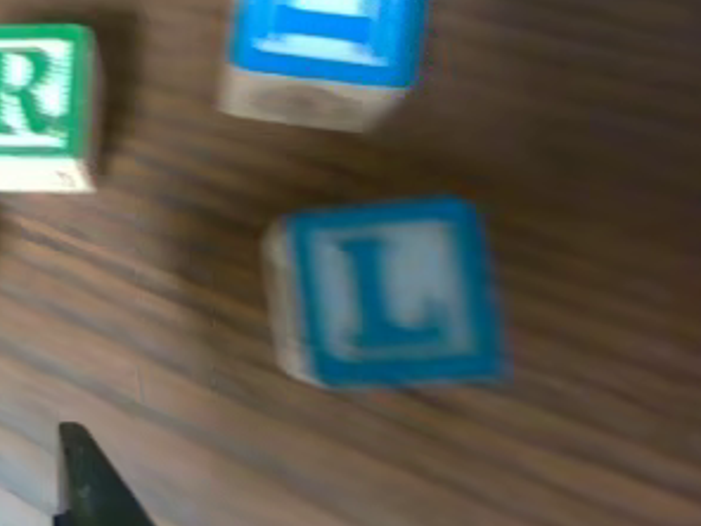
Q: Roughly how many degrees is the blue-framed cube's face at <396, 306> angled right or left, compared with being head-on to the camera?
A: 13° right
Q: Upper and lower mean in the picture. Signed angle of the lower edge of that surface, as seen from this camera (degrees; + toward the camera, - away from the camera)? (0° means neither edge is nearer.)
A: 2
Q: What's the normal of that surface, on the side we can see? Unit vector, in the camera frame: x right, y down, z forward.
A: [0.18, -0.09, -0.98]
